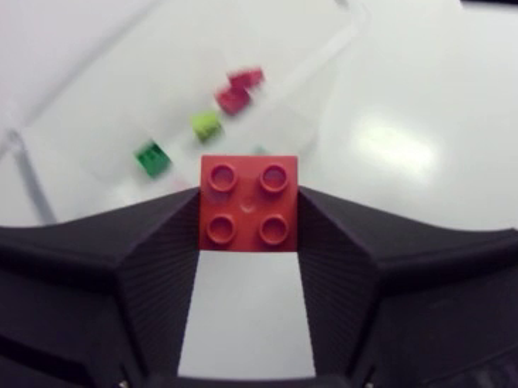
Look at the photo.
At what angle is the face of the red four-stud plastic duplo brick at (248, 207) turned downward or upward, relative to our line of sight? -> Up by 1°.
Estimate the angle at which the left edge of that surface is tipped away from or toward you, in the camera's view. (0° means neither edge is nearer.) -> Away by 2°.
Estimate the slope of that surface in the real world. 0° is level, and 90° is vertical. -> 19°.
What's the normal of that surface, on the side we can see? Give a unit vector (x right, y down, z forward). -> [0.00, -0.06, -1.00]
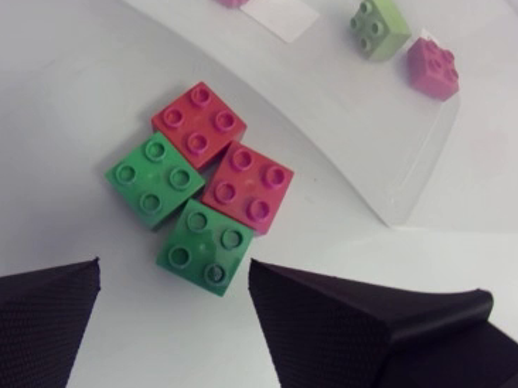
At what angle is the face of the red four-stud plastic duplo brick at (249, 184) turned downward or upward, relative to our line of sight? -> Up by 14°.
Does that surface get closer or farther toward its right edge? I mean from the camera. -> Farther.
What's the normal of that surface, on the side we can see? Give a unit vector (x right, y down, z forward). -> [0.28, -0.21, -0.94]
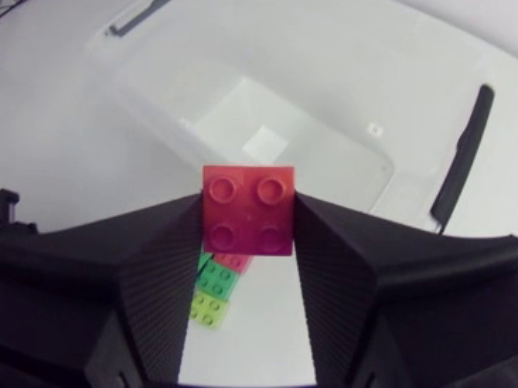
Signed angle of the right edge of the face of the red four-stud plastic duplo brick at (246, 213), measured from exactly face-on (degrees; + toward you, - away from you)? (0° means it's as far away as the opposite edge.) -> 3
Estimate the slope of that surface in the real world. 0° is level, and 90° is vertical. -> 26°.
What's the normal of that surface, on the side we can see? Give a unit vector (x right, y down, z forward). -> [-0.02, 0.11, -0.99]
